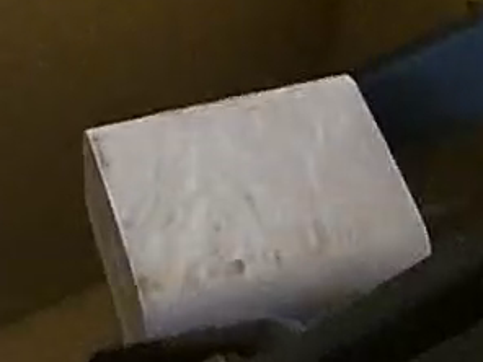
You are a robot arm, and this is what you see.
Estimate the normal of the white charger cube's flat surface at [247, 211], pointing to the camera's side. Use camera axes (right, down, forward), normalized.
x=0.12, y=-0.57, z=-0.82
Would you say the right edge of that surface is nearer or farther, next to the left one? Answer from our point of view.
farther
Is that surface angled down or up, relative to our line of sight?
up
